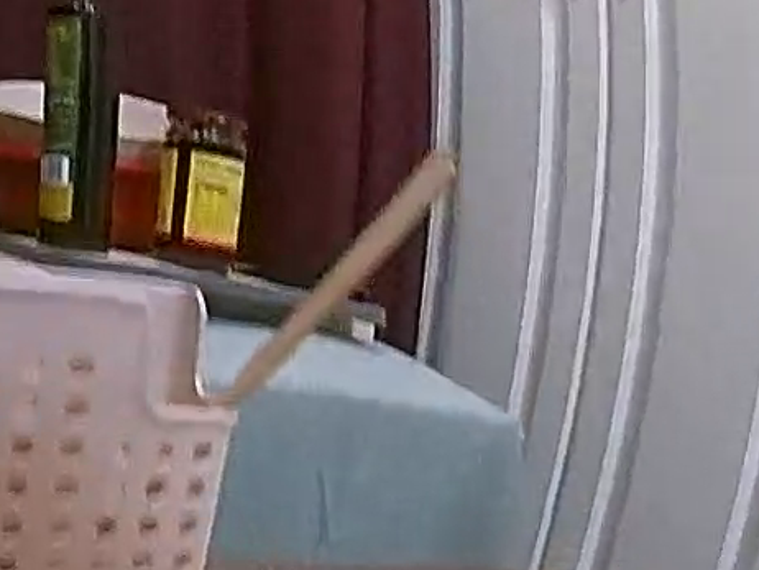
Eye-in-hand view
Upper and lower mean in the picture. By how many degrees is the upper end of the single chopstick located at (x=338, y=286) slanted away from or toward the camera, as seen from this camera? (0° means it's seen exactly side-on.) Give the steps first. Ends: upper (x=455, y=156); lower (x=216, y=415)
Axis, lower to upper (right, down, forward): x=0.70, y=-0.71, z=-0.07
Result: 6° toward the camera
